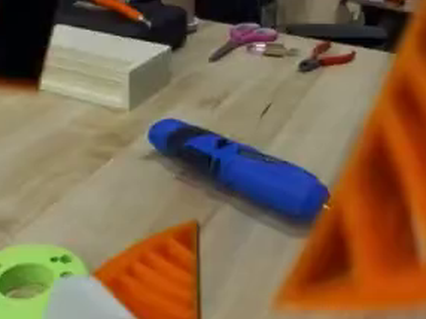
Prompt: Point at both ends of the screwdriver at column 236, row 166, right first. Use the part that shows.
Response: column 322, row 208 and column 152, row 125

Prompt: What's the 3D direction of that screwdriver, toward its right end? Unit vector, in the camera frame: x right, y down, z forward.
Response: [0.72, 0.36, -0.59]

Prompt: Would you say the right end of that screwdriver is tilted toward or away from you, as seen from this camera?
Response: toward

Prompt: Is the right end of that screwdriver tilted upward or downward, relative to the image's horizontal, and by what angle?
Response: 26 degrees down

